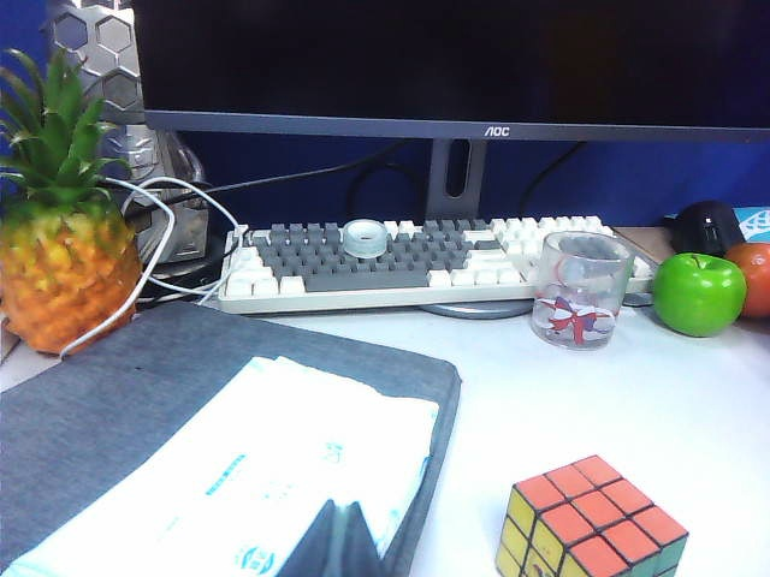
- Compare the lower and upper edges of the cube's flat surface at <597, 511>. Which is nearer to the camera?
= The lower edge.
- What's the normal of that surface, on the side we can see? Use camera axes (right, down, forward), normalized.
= x=0.03, y=-0.90, z=-0.43
